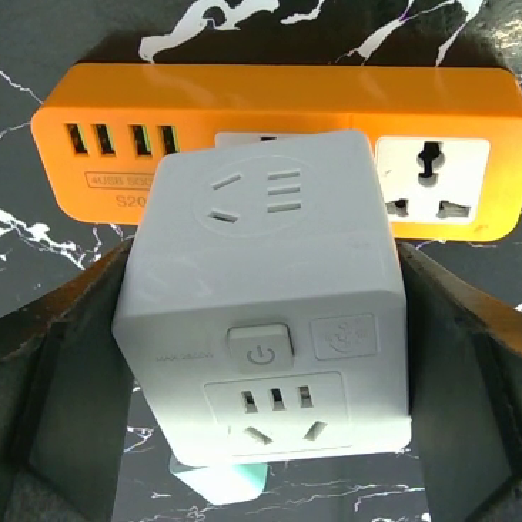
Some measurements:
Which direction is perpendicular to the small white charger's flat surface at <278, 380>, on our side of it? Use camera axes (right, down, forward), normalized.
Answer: x=-0.03, y=0.63, z=-0.77
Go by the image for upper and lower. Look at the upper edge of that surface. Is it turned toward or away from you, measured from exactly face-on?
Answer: Toward
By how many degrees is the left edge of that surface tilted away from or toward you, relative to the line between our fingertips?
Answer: Away by 1 degree
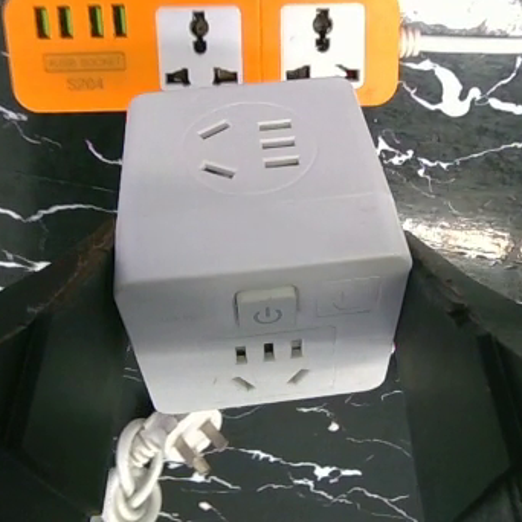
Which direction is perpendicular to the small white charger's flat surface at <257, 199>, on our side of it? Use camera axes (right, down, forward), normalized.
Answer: x=-0.03, y=-0.58, z=-0.81
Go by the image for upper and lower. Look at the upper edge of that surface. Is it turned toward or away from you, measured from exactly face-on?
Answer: Away
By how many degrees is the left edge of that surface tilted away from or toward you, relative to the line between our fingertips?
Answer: Away by 1 degree
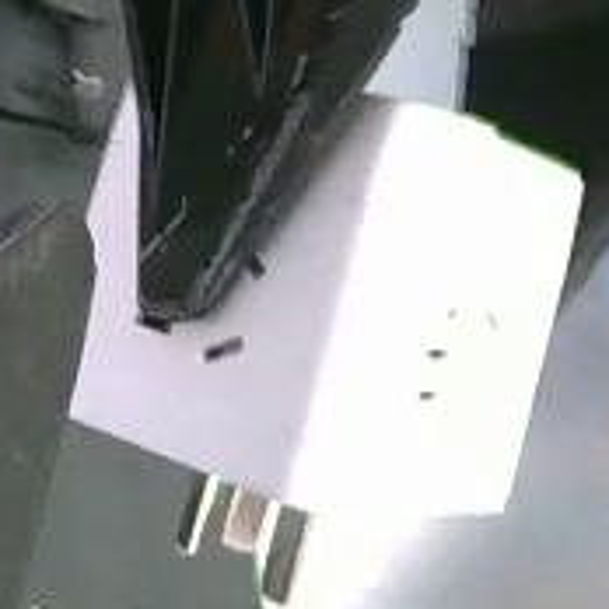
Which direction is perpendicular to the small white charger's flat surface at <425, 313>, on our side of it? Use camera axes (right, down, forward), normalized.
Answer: x=0.71, y=0.23, z=-0.67
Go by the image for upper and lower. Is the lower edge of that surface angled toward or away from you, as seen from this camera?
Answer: Away
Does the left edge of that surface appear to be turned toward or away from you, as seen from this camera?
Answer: Toward
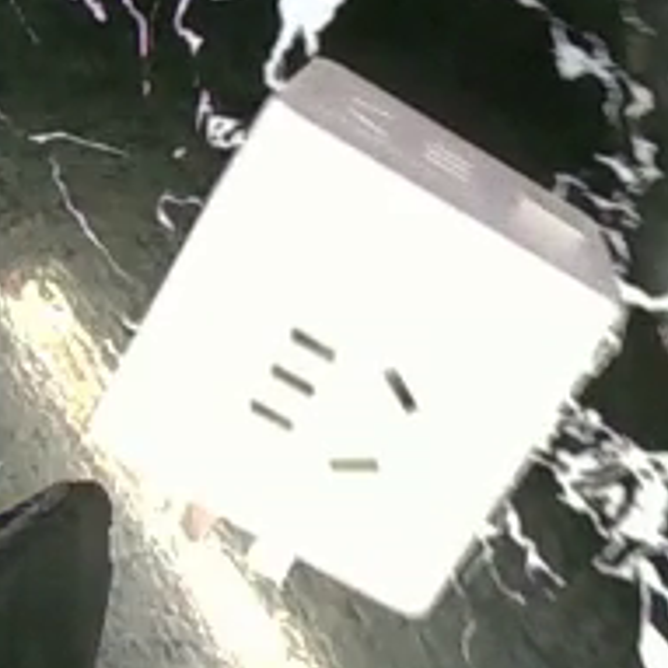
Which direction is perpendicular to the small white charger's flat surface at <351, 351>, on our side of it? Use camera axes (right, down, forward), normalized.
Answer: x=-0.11, y=0.30, z=-0.95
